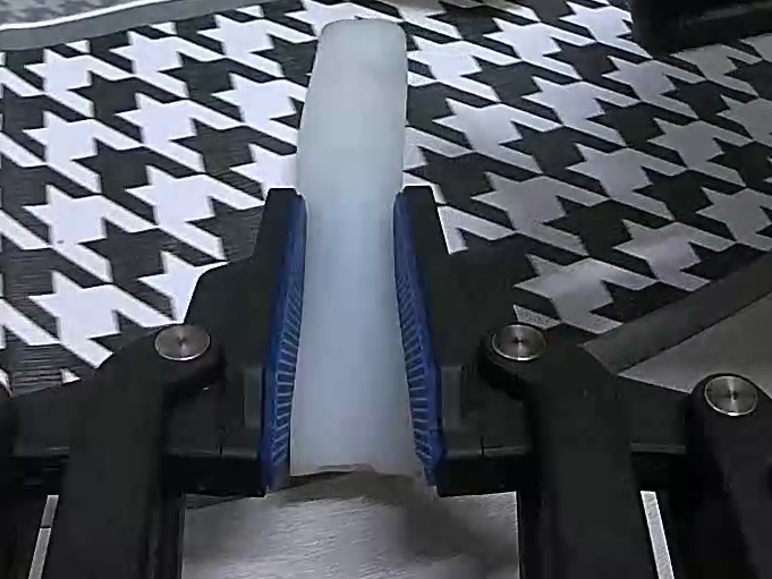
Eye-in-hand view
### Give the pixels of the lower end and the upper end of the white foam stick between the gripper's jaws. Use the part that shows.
(344,477) and (354,20)

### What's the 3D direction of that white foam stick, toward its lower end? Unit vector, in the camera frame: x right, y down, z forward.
(0.02, 0.87, -0.49)

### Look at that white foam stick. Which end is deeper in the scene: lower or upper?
The upper end.

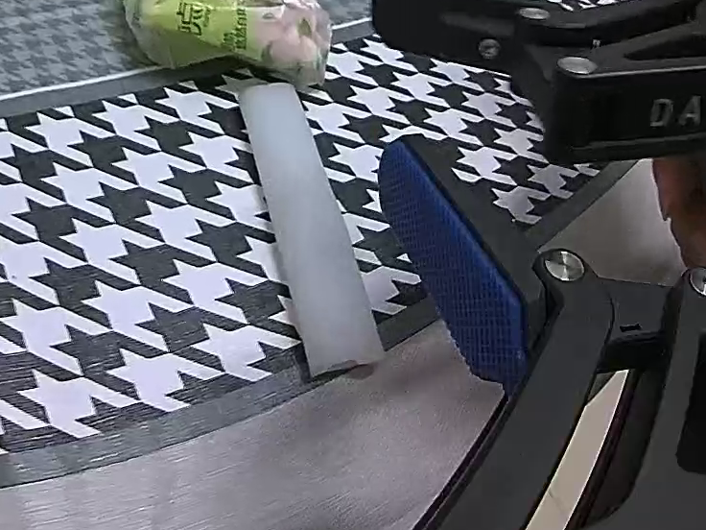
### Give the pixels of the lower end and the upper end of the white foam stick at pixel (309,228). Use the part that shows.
(348,372) and (264,82)

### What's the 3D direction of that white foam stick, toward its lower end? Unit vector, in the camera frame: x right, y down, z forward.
(0.30, 0.86, -0.41)

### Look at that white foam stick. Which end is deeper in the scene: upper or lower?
The upper end.

